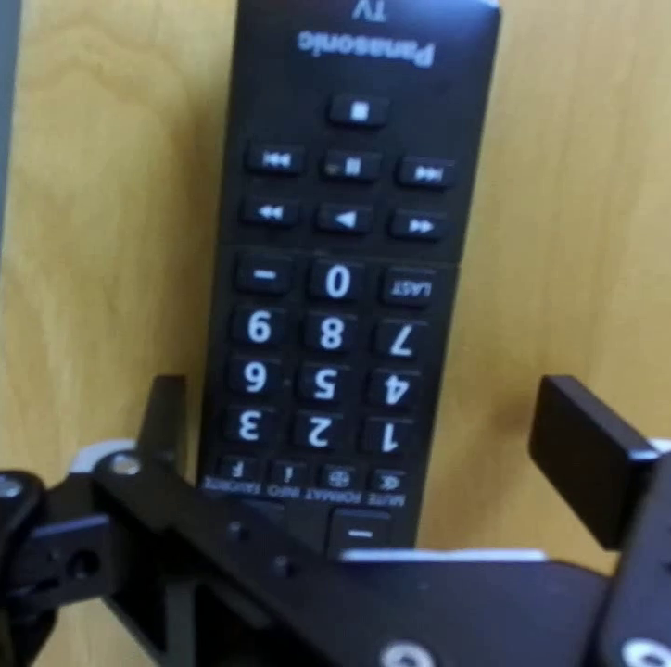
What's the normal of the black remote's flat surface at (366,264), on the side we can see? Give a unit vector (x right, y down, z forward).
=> x=0.14, y=0.21, z=-0.97
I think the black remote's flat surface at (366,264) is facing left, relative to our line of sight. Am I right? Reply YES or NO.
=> NO
